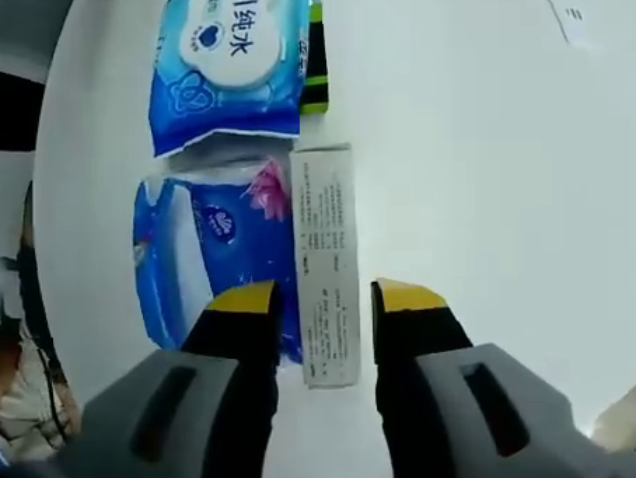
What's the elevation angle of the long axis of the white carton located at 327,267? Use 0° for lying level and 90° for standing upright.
0 deg
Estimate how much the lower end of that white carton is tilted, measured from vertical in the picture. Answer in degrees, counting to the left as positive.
-4
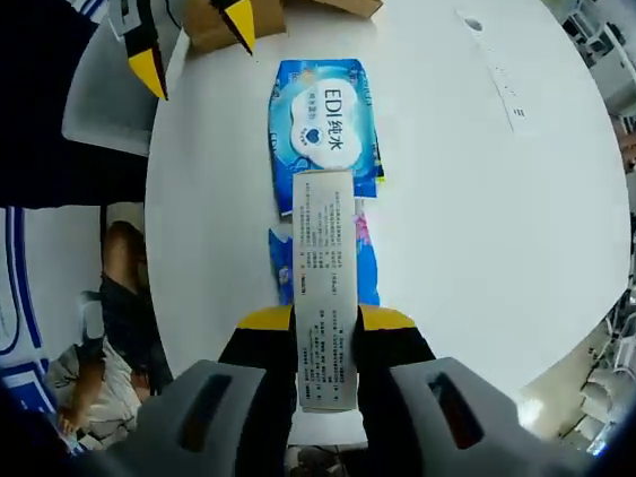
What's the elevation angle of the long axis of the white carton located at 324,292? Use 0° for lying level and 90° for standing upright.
7 deg
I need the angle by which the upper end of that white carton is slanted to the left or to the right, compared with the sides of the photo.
1 deg to the left
